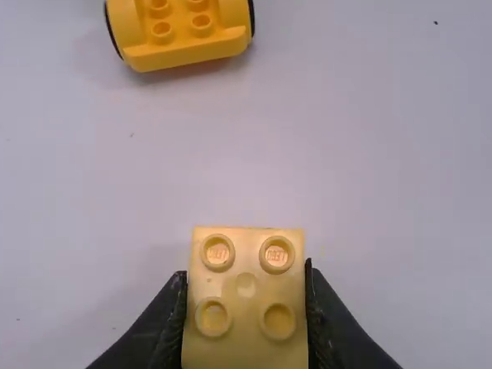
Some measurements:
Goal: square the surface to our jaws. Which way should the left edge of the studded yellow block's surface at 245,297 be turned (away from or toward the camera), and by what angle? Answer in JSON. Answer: {"turn": "toward", "degrees": 4}
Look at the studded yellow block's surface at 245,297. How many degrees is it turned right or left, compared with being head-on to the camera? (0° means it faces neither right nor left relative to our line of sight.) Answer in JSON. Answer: {"direction": "left", "degrees": 3}
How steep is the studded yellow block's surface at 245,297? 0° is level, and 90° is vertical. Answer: 5 deg.
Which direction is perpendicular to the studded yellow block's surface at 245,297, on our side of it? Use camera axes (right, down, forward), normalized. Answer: (-0.05, -0.32, -0.95)
